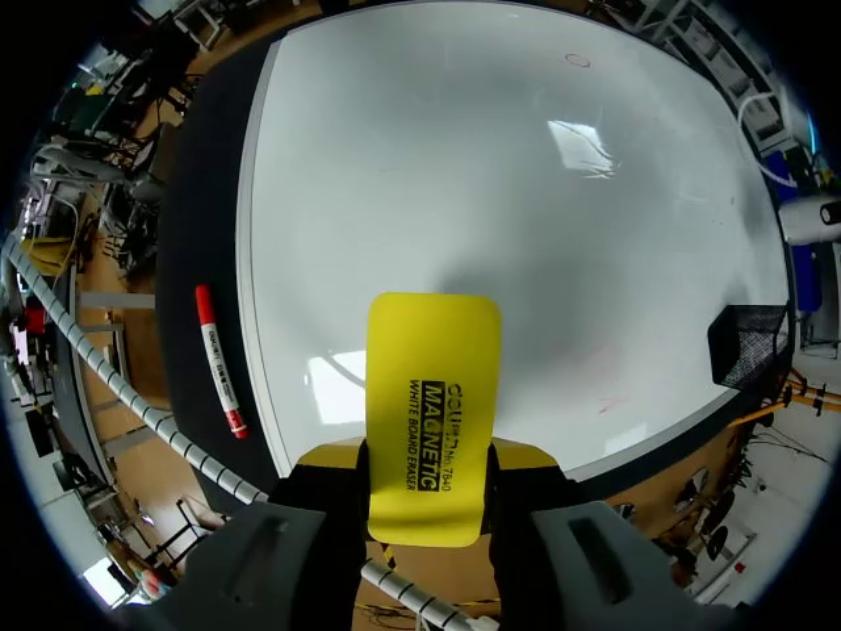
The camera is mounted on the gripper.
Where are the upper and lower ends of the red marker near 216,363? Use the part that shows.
201,284 and 242,438
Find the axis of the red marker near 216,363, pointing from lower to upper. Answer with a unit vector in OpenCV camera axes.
[-0.30, -0.95, 0.03]
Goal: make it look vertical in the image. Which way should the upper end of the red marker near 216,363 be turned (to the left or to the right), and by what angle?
turn it to the right by 15°
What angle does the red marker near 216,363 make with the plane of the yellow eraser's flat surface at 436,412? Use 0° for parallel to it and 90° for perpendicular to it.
5°
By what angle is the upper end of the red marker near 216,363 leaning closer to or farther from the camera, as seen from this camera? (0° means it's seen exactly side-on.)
farther from the camera by 5°
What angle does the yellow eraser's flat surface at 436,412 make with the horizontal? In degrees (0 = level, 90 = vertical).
8°
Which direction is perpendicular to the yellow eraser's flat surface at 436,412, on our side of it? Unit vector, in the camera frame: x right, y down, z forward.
[-0.04, -0.12, -0.99]
